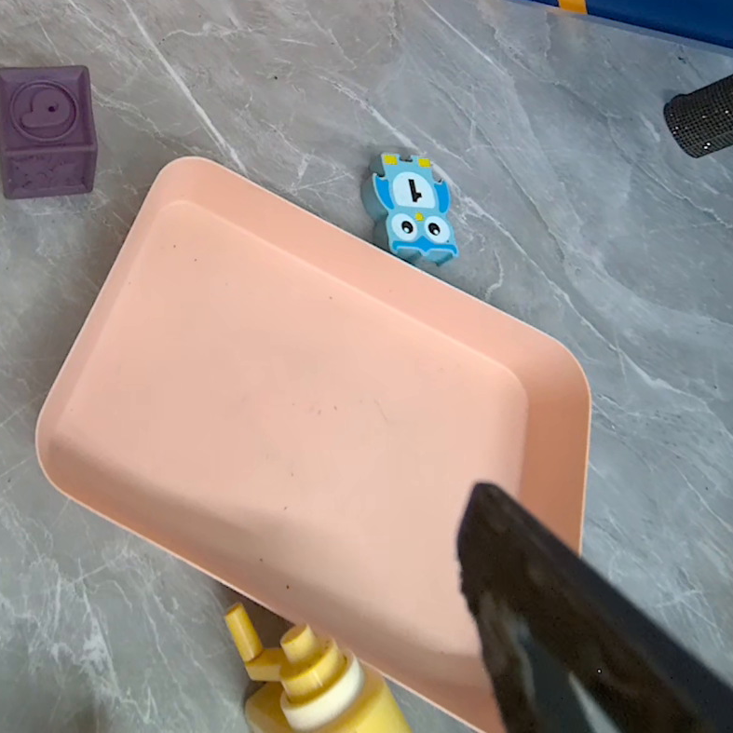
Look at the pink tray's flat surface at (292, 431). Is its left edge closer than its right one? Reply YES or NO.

YES

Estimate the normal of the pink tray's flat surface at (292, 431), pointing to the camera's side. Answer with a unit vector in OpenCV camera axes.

(0.44, -0.21, -0.87)

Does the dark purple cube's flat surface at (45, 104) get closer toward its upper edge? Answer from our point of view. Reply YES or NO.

NO

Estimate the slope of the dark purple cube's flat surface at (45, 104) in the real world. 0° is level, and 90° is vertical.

6°

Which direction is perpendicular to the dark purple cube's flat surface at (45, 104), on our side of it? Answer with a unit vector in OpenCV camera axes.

(0.44, -0.12, -0.89)

